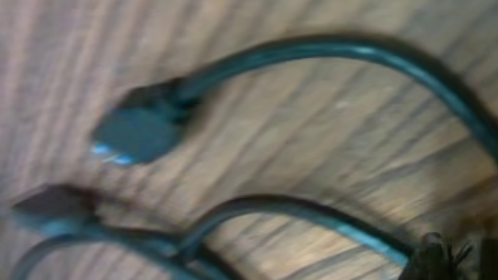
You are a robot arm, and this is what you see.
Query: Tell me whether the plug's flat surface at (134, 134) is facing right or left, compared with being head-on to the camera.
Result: Left.
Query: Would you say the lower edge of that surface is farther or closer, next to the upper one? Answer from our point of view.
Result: Farther.
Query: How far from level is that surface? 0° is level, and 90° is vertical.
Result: 18 degrees.
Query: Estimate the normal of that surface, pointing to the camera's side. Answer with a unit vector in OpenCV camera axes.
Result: [-0.50, 0.63, -0.60]
